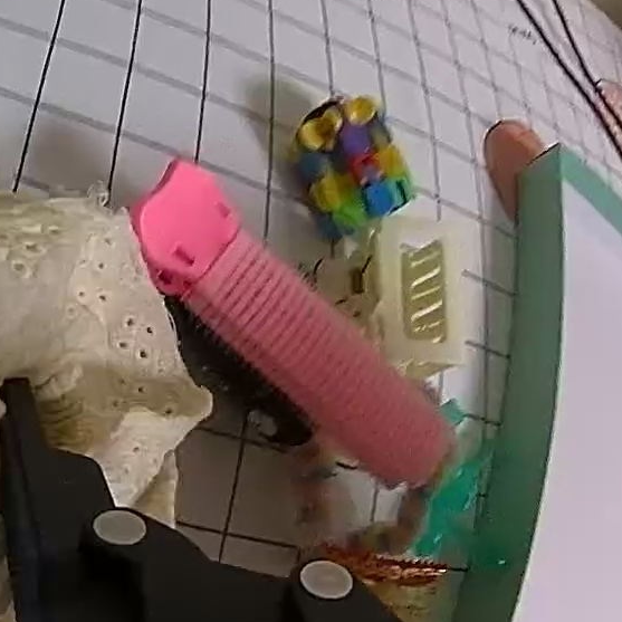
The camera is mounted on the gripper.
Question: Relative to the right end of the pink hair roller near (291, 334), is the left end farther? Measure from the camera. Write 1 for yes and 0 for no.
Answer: 0

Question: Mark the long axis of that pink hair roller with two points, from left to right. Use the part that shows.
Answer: (140, 197) and (432, 476)

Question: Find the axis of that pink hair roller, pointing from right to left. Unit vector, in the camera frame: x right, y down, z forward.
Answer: [-0.73, -0.66, -0.19]

